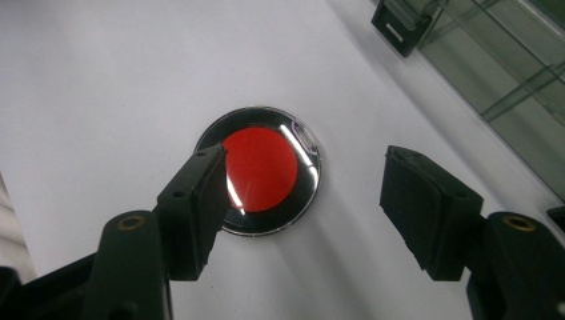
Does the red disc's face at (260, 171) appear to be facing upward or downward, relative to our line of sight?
upward
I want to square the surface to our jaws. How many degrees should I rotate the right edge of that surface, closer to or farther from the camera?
turn it 5° farther from the camera
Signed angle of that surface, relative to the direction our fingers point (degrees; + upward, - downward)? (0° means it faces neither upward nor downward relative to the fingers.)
31
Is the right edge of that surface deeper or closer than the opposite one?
closer
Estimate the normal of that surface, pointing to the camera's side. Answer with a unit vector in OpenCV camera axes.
[-0.08, -0.24, -0.97]
